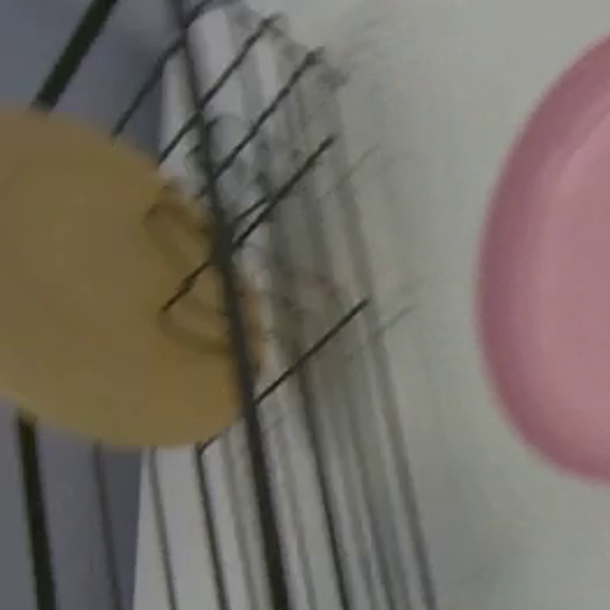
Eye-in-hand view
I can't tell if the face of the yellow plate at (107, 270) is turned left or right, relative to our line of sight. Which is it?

right

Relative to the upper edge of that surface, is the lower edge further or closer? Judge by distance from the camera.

closer

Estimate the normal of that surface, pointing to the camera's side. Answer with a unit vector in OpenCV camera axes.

[0.58, -0.33, -0.75]

